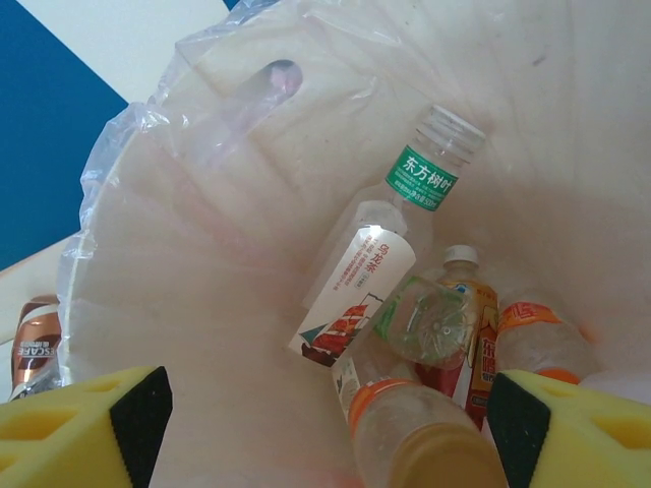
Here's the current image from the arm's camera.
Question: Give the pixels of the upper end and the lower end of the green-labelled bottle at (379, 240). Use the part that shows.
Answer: (457, 116) and (305, 357)

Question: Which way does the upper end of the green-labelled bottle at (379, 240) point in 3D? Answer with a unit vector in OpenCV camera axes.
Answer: x=0.51, y=-0.84, z=-0.20

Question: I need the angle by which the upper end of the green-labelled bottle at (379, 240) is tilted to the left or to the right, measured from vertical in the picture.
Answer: 32° right.

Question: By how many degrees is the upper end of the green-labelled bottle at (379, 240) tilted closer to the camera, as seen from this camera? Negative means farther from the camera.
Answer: 8

